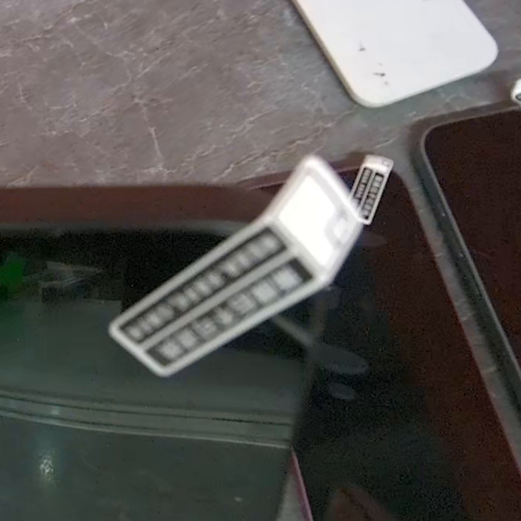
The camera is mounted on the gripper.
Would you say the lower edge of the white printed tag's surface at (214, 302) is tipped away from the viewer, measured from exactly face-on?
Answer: yes
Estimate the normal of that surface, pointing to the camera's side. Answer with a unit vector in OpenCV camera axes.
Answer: (0.12, 0.62, -0.78)
